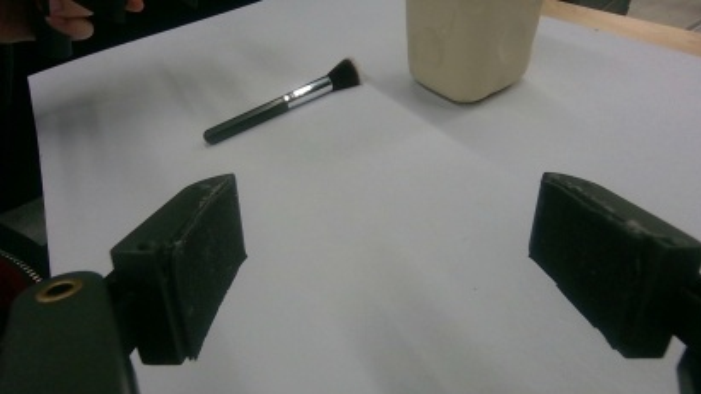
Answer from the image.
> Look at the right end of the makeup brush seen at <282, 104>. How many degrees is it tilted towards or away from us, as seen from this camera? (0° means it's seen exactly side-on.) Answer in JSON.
{"direction": "away", "degrees": 18}
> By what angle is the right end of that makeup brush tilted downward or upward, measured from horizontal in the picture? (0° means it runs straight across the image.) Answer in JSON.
{"direction": "up", "degrees": 25}
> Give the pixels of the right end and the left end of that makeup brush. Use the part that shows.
<356, 69> and <205, 140>
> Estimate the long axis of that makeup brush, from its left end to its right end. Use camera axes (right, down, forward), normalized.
x=0.80, y=-0.49, z=0.33
